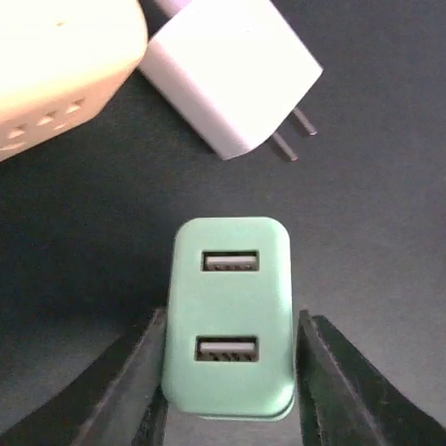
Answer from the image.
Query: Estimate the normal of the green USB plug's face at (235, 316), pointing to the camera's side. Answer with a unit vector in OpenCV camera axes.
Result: (-0.06, -0.42, -0.91)
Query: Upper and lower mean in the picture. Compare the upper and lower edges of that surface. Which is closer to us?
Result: lower
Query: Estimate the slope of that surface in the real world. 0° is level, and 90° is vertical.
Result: 38°
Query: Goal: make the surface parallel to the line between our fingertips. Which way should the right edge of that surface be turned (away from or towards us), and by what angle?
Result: turn it away from us by 2°
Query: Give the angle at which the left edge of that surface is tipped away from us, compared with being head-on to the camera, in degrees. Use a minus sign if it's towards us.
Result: 2
